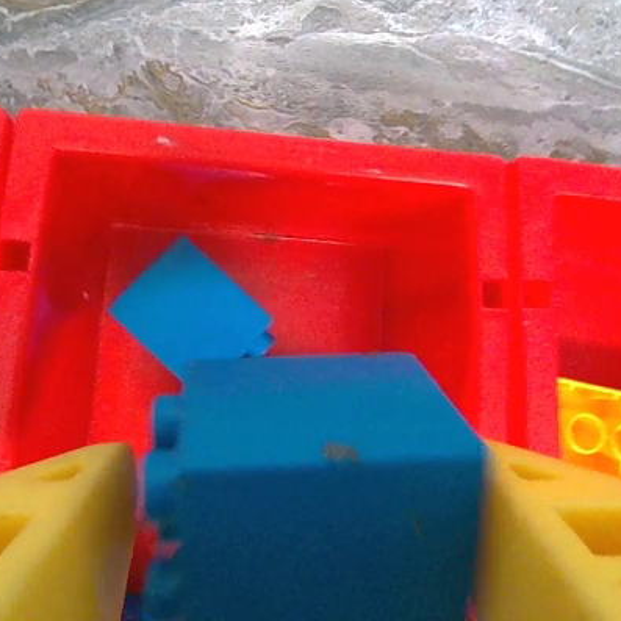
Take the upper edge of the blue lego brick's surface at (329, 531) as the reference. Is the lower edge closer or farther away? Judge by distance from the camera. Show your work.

Normal (right, down, forward): (0.14, 0.28, -0.95)
Result: Farther away.

